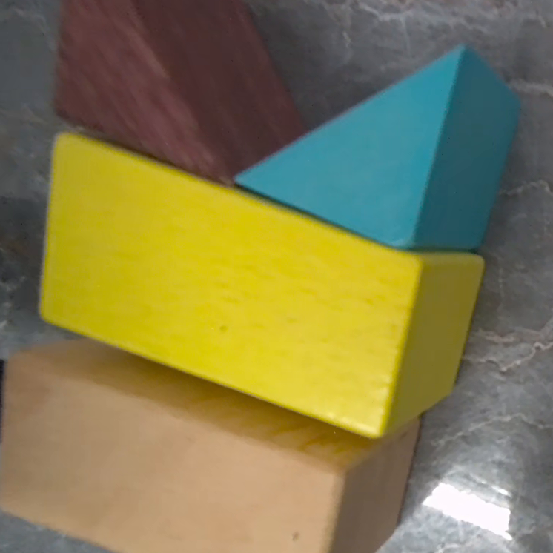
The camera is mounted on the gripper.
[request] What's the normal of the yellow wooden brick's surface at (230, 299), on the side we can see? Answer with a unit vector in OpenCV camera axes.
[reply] (-0.61, 0.06, -0.79)
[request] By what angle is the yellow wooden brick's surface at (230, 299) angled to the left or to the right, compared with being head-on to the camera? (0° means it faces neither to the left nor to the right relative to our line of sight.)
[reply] left by 41°
